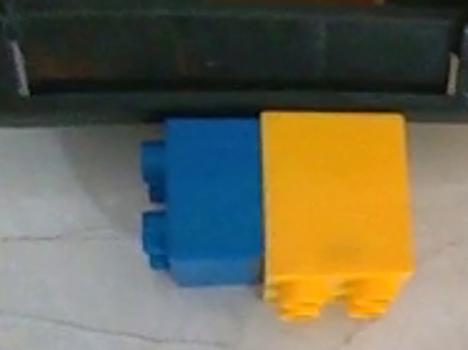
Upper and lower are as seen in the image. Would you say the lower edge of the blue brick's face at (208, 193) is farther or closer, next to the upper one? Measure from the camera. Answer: closer
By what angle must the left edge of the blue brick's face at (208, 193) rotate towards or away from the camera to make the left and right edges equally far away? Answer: turn it 3 degrees towards the camera
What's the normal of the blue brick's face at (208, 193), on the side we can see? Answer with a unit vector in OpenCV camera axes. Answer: [-0.02, -0.28, -0.96]
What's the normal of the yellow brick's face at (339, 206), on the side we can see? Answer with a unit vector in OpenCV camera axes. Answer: [0.00, -0.29, -0.96]
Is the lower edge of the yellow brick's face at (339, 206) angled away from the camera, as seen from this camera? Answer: no
